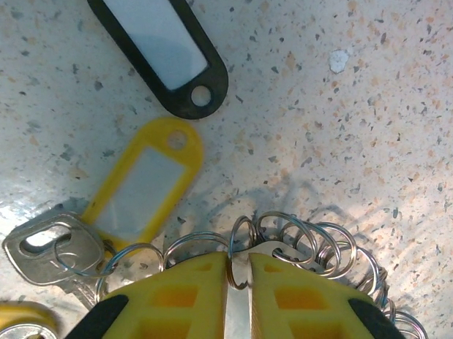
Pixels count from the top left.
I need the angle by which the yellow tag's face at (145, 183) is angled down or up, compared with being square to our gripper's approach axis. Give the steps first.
Normal (right, down, forward): [0.27, 0.26, -0.93]
Fingers: [0.04, -0.47, 0.88]
Result: up by 12 degrees
